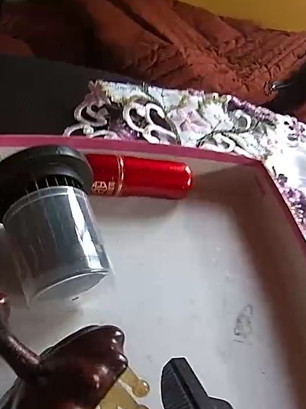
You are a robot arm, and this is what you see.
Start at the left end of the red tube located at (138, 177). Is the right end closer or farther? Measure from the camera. farther
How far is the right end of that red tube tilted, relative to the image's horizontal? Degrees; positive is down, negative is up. 4
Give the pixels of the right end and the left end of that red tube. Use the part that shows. (192, 181) and (85, 174)
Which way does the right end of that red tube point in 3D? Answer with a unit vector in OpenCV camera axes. [0.92, 0.03, 0.40]
